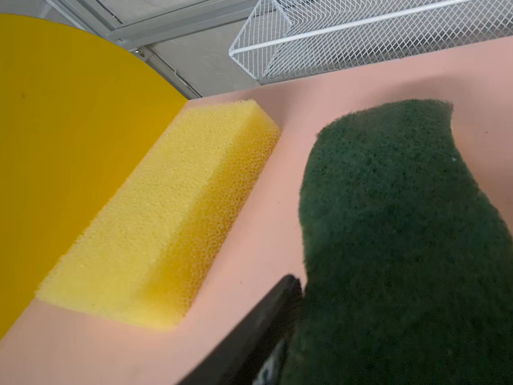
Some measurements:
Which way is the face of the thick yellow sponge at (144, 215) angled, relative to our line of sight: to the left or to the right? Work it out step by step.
Normal (right, down, forward): (-0.62, -0.50, -0.61)
Result: To the left
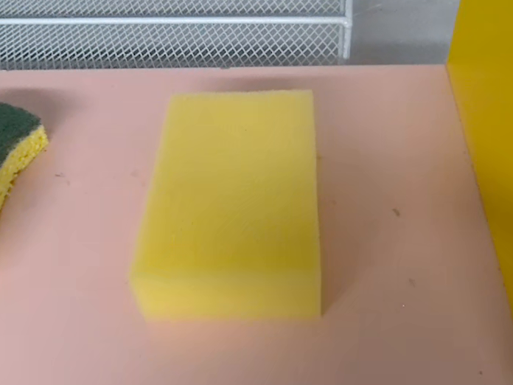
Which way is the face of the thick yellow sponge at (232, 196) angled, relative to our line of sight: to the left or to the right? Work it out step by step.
Normal (right, down, forward): (-0.09, -0.64, -0.76)
Result: To the left
